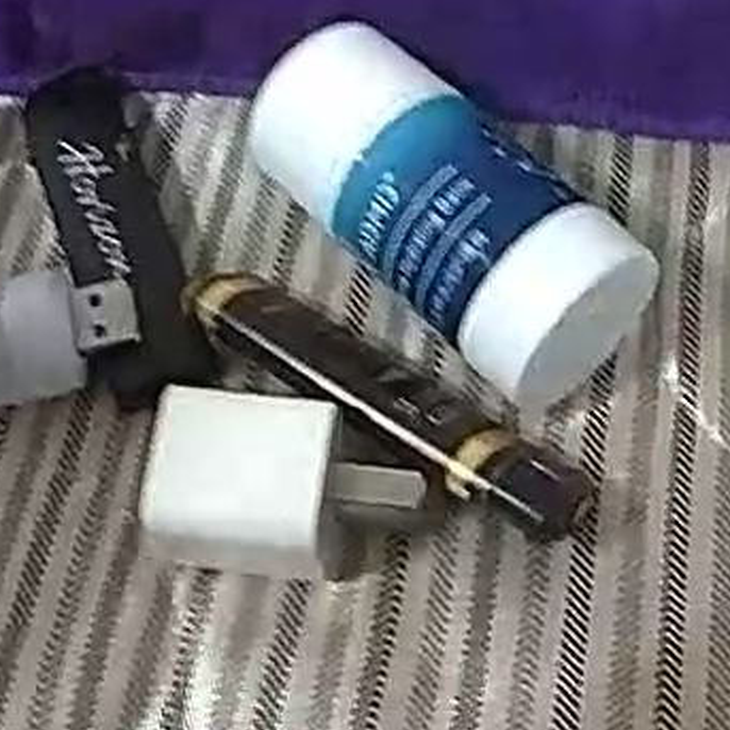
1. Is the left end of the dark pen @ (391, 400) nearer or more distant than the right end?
More distant.
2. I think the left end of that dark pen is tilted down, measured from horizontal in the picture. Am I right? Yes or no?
No.
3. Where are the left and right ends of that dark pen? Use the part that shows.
(198, 278) and (587, 519)
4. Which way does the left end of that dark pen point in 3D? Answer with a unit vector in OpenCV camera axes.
x=-0.80, y=-0.49, z=0.35
